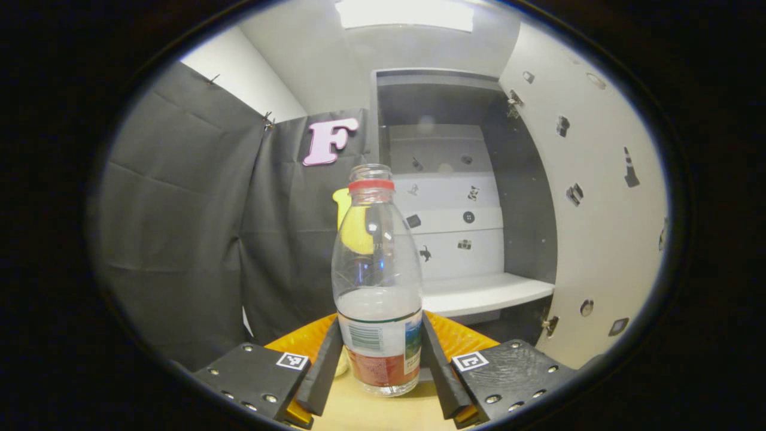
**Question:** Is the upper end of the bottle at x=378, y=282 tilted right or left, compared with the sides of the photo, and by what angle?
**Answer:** 5° left.

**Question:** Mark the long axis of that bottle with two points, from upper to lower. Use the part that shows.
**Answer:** x=370, y=164 and x=390, y=396

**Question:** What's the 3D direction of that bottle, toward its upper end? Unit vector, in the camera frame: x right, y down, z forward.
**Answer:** x=-0.07, y=-0.97, z=0.24

